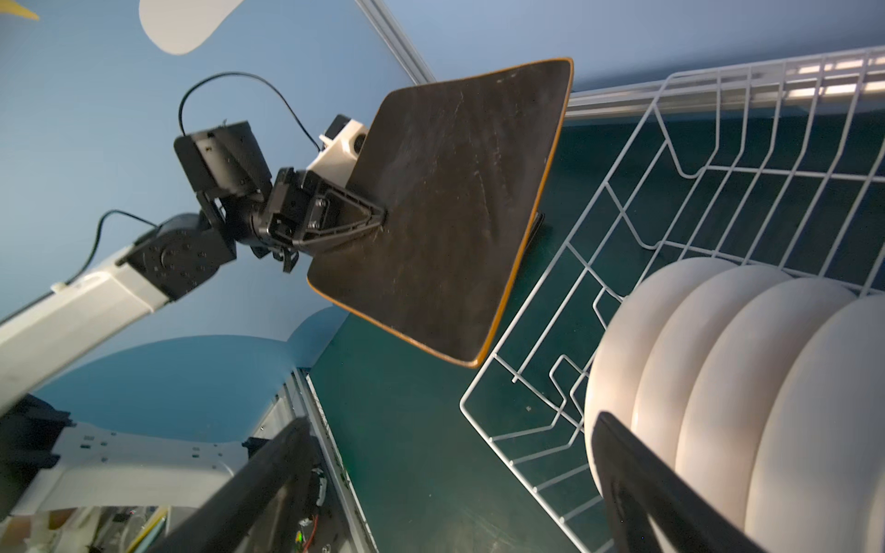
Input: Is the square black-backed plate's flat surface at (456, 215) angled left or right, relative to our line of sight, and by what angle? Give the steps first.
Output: Normal (right, down, forward): x=-0.53, y=-0.27, z=-0.81
Result: Left by 33°.
